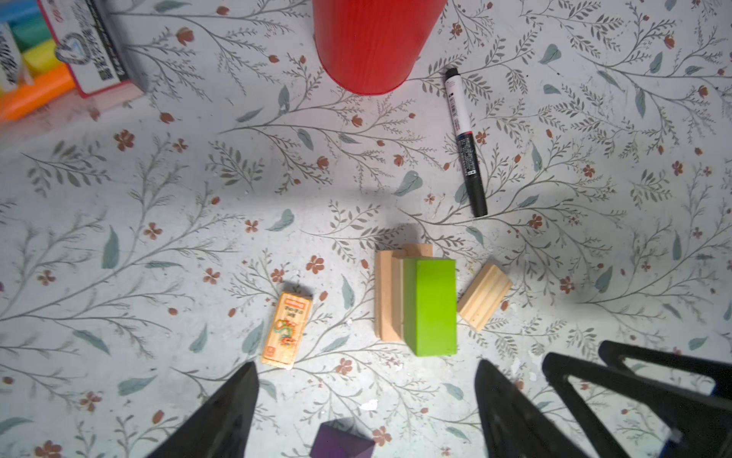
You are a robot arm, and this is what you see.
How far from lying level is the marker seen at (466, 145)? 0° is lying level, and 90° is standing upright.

1 deg.

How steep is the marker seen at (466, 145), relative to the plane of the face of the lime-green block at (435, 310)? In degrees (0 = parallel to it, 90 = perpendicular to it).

1 deg.

